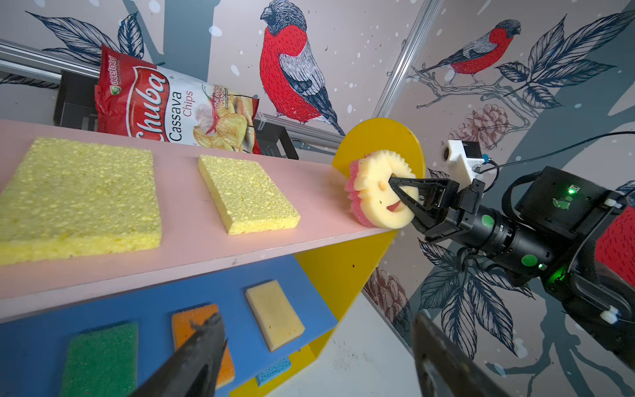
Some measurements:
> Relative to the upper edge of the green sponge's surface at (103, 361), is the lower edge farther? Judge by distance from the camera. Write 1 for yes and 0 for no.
0
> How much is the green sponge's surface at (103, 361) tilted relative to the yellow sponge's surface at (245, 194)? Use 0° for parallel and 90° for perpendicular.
0°
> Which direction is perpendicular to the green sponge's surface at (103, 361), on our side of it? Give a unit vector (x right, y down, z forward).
[0.38, -0.83, -0.41]
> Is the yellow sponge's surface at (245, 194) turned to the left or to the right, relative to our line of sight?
Right
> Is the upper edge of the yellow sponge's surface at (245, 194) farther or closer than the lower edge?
Farther
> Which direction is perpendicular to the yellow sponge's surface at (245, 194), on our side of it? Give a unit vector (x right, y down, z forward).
[0.38, -0.83, -0.41]
